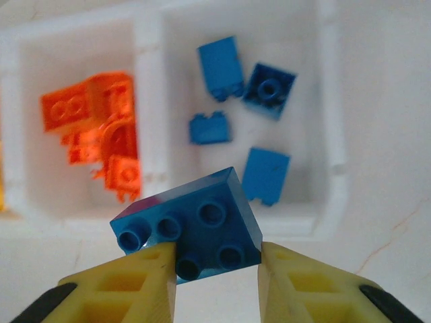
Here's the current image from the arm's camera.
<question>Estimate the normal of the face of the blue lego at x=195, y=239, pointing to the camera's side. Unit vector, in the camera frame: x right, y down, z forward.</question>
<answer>[-0.15, 0.19, -0.97]</answer>
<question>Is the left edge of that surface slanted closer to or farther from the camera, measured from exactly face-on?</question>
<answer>Farther from the camera</answer>
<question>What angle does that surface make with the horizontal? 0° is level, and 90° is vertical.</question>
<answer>11°</answer>
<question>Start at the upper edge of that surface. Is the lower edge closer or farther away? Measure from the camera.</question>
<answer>Farther away</answer>
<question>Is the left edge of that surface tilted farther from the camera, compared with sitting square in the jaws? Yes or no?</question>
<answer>Yes</answer>
